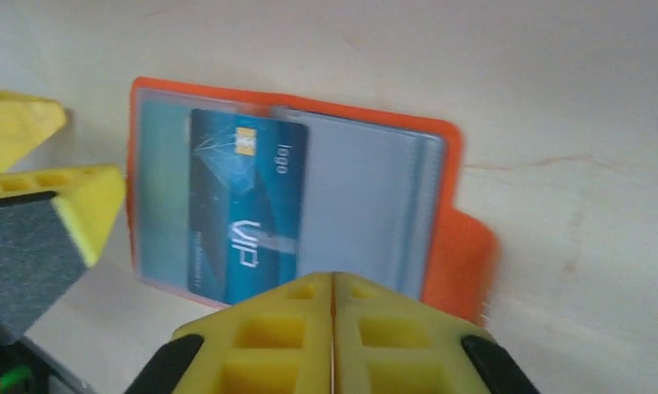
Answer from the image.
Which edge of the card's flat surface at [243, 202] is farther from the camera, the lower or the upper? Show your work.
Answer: Normal (right, down, forward): [-0.45, 0.26, -0.85]
Result: the lower edge
